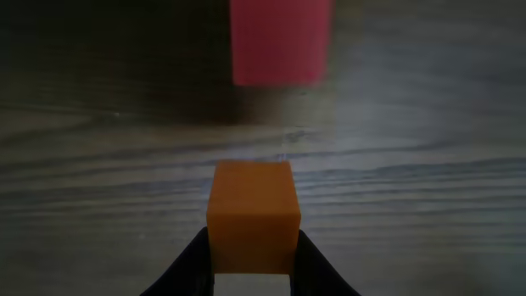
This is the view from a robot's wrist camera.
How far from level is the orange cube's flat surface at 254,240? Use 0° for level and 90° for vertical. 4°
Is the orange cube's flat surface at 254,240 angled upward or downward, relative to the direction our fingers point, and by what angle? 4° up
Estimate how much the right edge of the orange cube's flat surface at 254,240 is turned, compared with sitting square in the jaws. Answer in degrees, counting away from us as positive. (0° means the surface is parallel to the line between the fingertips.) 1
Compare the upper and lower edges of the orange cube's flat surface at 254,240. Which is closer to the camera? Upper
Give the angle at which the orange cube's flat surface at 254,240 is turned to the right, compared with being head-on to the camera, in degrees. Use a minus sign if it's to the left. -2
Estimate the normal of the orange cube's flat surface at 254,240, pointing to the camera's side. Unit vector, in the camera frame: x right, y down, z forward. x=0.01, y=0.39, z=-0.92
